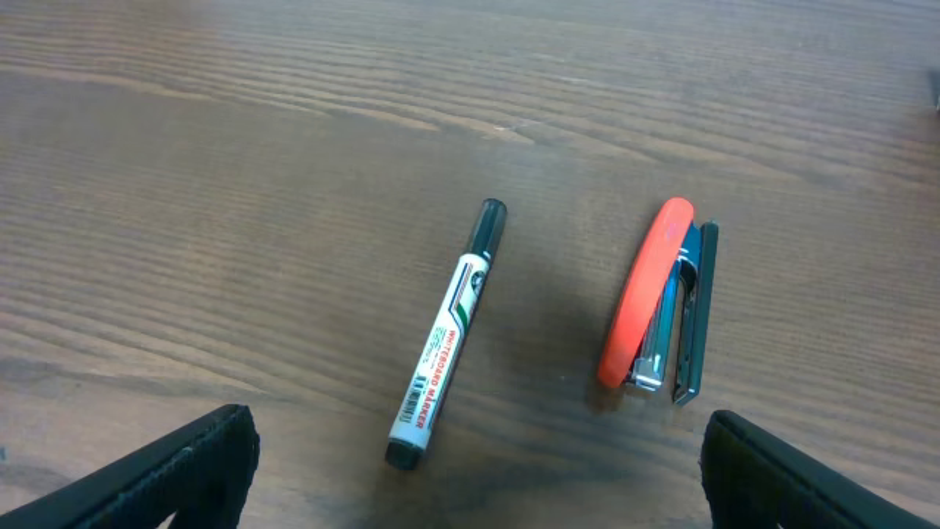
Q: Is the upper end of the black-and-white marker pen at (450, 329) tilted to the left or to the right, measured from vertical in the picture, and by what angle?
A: 20° right
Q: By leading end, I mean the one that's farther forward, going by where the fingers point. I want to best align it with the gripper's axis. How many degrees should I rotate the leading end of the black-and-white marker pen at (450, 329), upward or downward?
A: turn it 30° down
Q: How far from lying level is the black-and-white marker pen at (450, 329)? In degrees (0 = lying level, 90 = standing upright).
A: 1°
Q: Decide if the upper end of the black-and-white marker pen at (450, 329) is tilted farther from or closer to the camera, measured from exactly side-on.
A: farther
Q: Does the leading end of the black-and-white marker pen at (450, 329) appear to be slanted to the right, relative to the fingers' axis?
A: yes
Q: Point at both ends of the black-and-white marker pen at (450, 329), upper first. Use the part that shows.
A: (498, 200) and (398, 468)
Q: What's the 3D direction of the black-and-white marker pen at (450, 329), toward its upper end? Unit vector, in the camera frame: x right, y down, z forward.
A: x=0.30, y=-0.79, z=0.53
